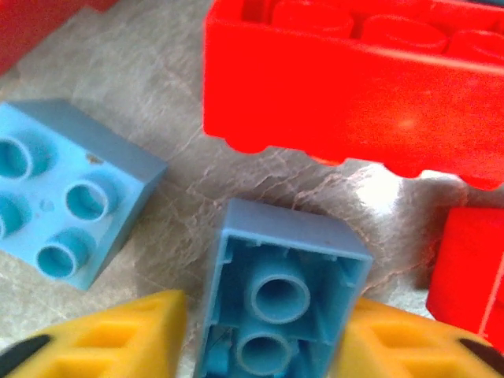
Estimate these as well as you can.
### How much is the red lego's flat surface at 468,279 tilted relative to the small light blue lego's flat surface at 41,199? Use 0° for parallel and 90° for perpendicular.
84 degrees

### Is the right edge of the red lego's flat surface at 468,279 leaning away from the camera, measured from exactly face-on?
Nope

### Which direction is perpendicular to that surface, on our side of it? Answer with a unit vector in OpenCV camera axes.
(-0.99, -0.03, -0.12)

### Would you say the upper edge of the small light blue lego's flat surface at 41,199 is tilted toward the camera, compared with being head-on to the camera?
Yep

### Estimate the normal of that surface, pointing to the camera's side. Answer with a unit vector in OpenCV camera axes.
(0.01, 0.30, -0.95)

